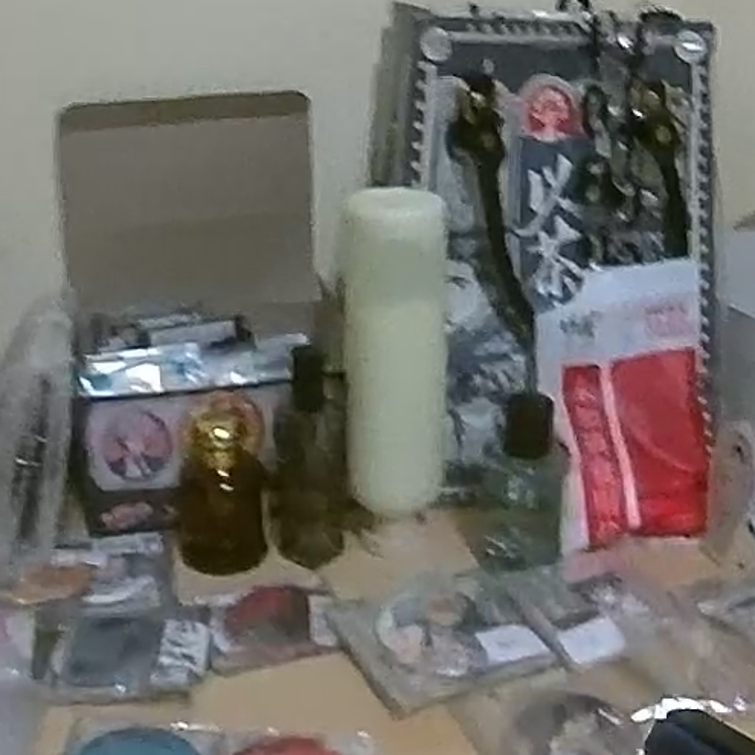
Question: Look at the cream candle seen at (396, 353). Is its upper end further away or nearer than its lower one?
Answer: Nearer

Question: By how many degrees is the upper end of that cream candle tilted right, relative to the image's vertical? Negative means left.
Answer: -1

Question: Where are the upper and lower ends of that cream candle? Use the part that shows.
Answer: (393, 186) and (398, 520)

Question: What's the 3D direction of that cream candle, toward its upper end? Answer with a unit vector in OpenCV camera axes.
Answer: x=-0.02, y=-0.93, z=-0.38

